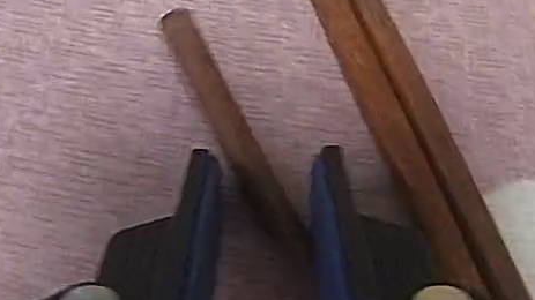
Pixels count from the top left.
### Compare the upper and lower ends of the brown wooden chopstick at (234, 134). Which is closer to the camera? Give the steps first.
Ends: upper (171, 10); lower (298, 256)
Axis, lower to upper (right, down, forward): x=-0.44, y=-0.83, z=0.34
Result: the lower end

